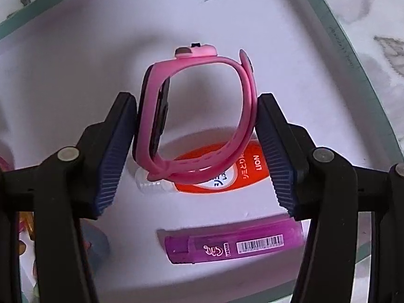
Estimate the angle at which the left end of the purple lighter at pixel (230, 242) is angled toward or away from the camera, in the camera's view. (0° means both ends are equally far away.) 7° away from the camera
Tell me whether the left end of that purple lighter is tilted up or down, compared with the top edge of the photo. down
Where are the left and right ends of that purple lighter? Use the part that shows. (157, 248) and (301, 226)
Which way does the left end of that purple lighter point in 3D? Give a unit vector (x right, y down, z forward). x=-0.97, y=0.17, z=0.15
